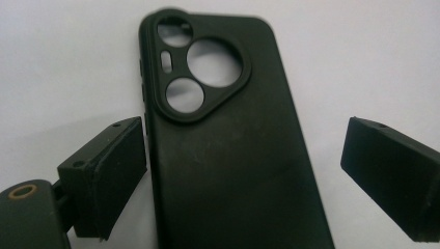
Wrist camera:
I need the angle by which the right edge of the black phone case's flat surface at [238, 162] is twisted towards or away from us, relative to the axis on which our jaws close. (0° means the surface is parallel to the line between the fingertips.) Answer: Away from us by 14°.
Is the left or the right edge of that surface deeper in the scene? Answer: The right edge.
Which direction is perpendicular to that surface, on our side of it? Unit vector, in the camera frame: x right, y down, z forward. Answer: [0.23, -0.28, -0.93]
